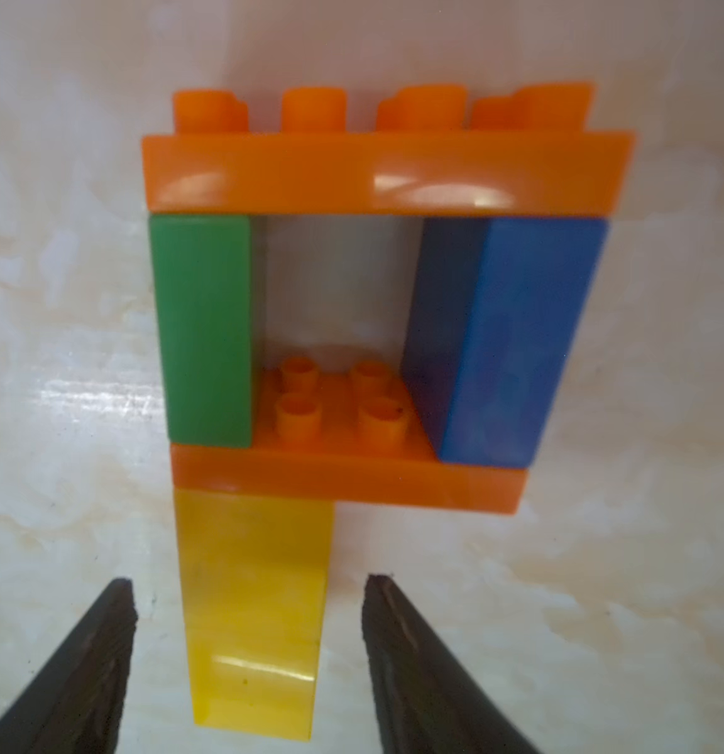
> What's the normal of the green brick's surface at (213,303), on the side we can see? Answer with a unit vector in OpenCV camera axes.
(0.21, 0.48, -0.85)
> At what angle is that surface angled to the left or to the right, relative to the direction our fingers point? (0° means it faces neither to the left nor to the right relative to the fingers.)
Left by 1 deg
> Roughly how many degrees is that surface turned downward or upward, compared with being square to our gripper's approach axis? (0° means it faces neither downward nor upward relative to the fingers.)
Down by 1 deg
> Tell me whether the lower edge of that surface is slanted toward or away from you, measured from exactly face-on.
Away
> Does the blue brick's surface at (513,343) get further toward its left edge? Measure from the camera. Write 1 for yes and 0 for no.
0
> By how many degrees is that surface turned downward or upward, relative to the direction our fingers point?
Up by 3 deg
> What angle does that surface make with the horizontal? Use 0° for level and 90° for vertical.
2 deg
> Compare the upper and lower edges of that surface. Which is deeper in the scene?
Lower
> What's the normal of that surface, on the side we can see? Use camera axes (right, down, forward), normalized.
(0.12, 0.42, -0.90)
